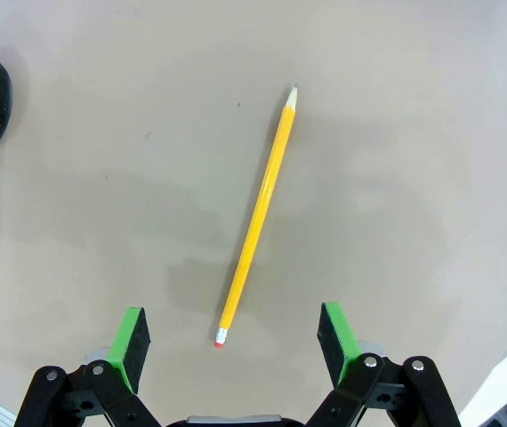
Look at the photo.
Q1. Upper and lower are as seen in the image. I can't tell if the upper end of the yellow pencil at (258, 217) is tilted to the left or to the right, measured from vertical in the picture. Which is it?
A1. Right

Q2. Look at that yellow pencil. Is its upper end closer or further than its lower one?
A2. Closer

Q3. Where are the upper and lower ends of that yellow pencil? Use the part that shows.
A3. (296, 86) and (217, 347)

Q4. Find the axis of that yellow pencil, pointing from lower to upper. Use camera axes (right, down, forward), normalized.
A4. (0.28, -0.94, -0.18)

